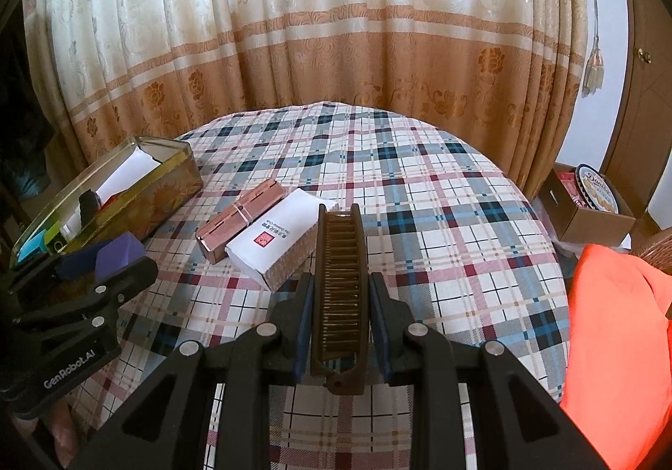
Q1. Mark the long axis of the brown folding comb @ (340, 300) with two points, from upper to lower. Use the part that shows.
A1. (342, 203) and (337, 394)

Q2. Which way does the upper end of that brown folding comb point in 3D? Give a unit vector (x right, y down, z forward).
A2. (0.04, -0.80, 0.61)

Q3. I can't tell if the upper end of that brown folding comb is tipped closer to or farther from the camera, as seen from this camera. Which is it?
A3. farther

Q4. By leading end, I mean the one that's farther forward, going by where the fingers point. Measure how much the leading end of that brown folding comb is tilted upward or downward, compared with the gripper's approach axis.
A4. 33 degrees up

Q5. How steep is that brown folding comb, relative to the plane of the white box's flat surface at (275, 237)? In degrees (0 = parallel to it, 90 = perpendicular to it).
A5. 3 degrees

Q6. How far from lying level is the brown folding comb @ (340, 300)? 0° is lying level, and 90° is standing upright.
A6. 6 degrees

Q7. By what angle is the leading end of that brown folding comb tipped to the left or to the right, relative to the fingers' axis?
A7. 2 degrees right

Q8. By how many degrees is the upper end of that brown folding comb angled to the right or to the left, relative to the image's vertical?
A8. 2 degrees right

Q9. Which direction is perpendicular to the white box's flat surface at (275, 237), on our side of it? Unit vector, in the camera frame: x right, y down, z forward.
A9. (-0.05, -0.65, -0.76)

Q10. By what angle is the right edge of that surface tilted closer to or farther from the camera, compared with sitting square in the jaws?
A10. 3 degrees closer

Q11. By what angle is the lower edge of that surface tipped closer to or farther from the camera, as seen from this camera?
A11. 41 degrees closer

